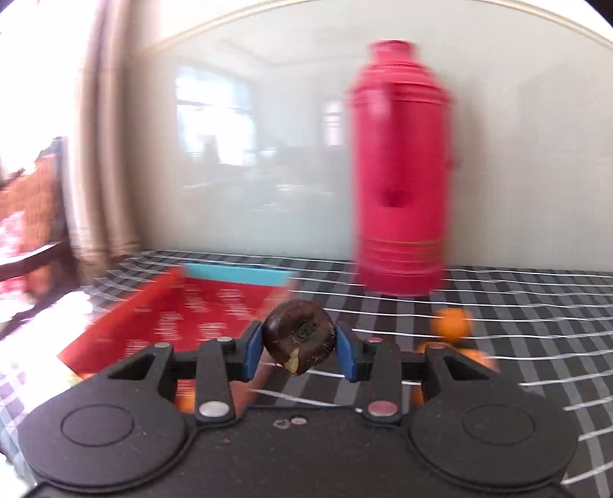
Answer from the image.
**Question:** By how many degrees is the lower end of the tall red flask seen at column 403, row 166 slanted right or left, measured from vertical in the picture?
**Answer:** 0 degrees.

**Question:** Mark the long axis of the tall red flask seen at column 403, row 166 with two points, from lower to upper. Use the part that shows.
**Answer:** column 395, row 294 and column 396, row 40

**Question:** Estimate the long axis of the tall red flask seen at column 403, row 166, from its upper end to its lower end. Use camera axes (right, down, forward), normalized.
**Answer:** x=0.05, y=0.93, z=0.36

